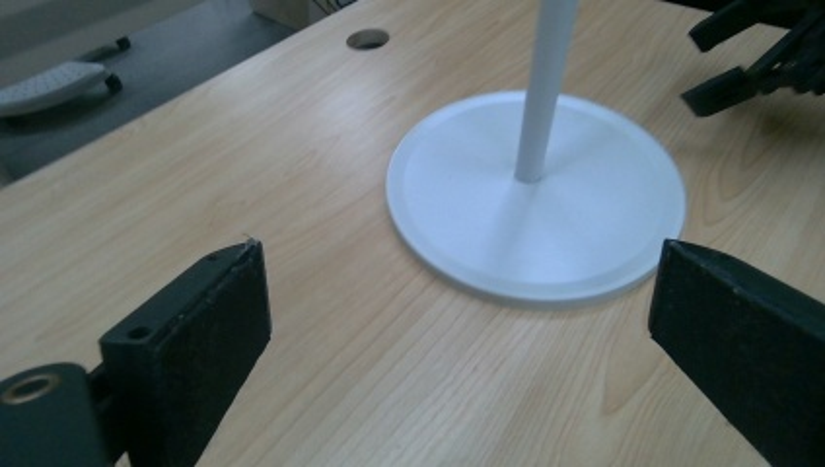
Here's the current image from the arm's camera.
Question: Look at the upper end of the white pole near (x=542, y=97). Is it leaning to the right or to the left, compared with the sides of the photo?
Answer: right

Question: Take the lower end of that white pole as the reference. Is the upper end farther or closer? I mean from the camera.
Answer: closer

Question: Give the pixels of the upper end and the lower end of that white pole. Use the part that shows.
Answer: (x=561, y=0) and (x=525, y=182)

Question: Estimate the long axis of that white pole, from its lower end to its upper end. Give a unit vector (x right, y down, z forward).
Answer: x=-0.06, y=-0.63, z=-0.77

